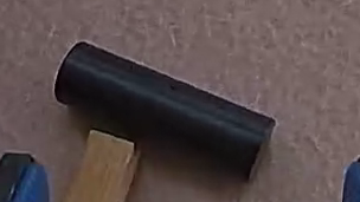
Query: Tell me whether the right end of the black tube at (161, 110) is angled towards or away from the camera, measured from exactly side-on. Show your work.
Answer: Ends: right (265, 149); left (58, 70)
Axis, left to right (right, down, forward): x=0.92, y=0.35, z=-0.20
Result: towards the camera
